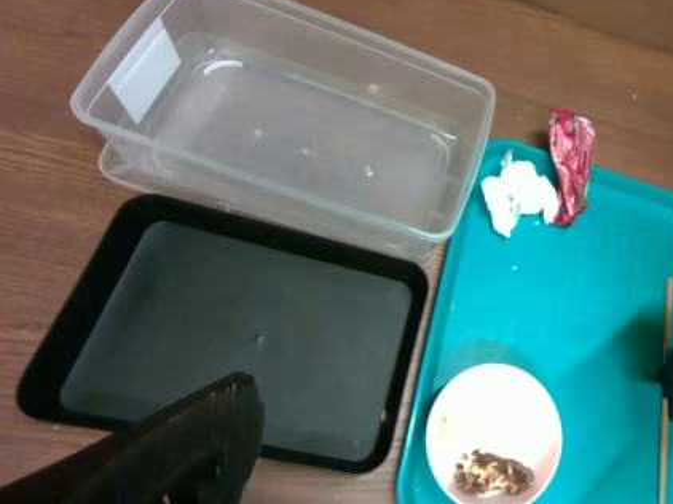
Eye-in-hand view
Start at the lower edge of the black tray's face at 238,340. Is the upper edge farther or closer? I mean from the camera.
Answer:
farther
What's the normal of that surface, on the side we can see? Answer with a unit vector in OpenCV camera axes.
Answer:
[0.00, -0.32, -0.95]
